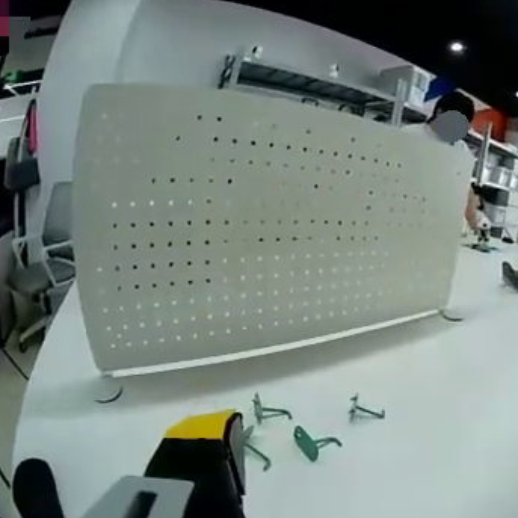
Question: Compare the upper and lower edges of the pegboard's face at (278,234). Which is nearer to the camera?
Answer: the upper edge

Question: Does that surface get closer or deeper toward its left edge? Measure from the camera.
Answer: closer

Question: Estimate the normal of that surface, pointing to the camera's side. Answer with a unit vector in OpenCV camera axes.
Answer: [0.31, 0.27, -0.91]

